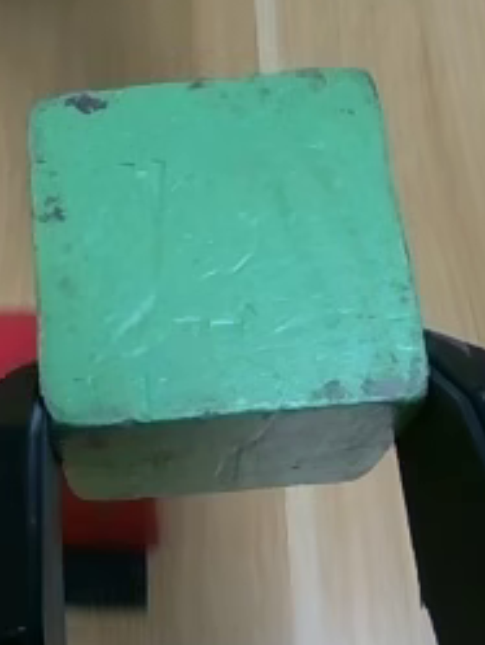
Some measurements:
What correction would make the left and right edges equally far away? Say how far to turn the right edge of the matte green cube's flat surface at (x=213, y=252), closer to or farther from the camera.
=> turn it 1 degree closer to the camera
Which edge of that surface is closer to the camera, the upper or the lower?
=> lower
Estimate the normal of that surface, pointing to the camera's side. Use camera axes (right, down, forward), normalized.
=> (0.04, -0.36, -0.93)
